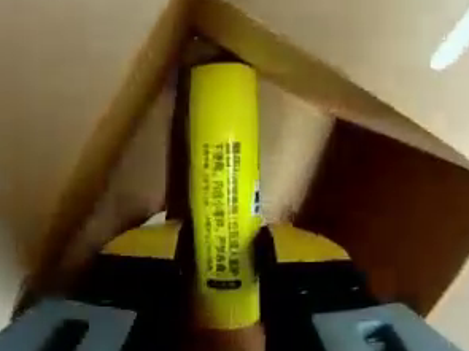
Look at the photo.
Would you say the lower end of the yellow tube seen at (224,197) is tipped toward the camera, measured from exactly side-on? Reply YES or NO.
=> NO
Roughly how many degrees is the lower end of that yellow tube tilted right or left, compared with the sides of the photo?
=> 1 deg right.
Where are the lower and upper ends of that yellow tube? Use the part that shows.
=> (228,329) and (221,64)
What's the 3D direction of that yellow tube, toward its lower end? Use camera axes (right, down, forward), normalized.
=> (0.02, 0.99, 0.15)
